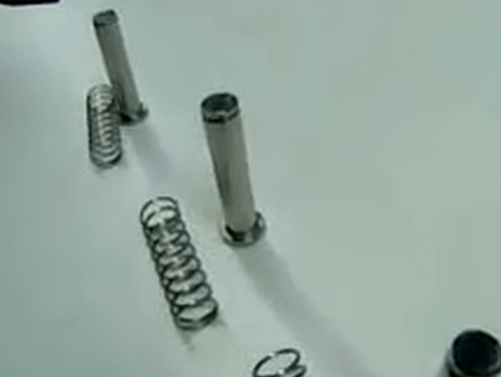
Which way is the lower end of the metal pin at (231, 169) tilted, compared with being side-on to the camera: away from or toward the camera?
Away.

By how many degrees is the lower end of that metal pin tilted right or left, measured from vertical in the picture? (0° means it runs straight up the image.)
11° right.

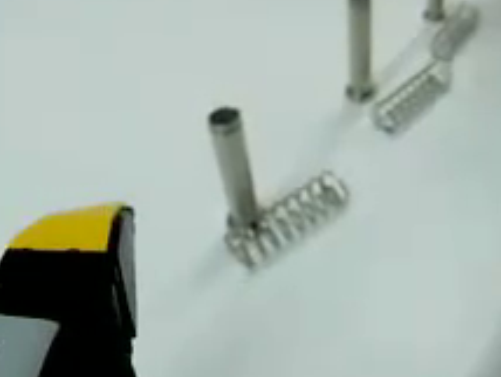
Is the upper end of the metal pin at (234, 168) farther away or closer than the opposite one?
Closer.

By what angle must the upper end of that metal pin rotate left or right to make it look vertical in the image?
Turn it 12° right.

